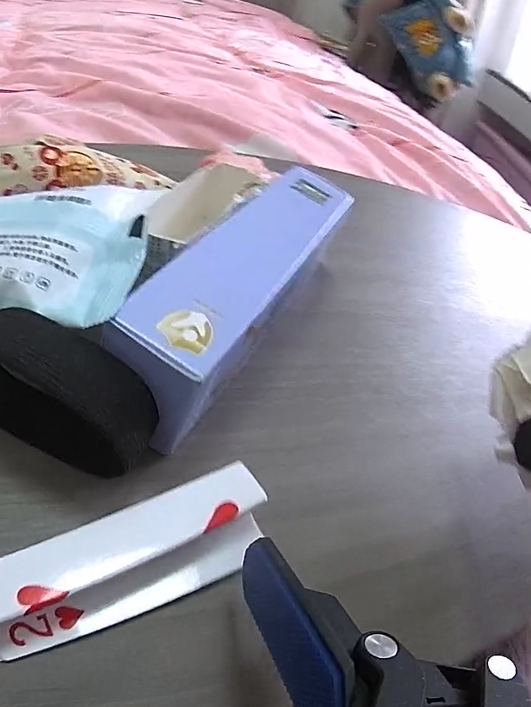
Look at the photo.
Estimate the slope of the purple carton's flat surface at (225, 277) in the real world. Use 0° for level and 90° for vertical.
2 deg
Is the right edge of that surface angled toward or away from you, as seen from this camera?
away
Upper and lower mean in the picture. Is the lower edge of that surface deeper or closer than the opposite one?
closer
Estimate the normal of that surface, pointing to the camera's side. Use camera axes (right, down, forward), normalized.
(0.37, -0.61, -0.70)
